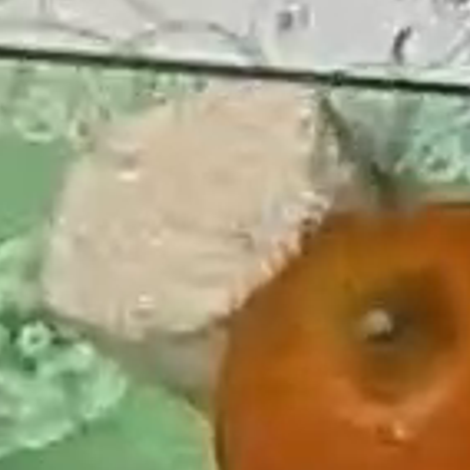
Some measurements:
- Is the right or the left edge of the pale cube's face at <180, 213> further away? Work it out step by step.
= Normal (right, down, forward): [-0.44, -0.58, -0.68]
Result: Left.
